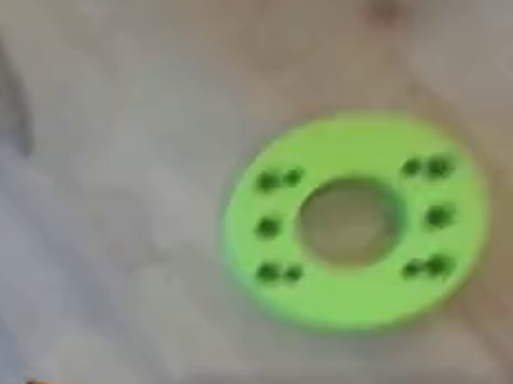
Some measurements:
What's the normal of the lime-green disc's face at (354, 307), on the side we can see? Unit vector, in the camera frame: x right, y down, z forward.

(0.07, -0.16, -0.99)

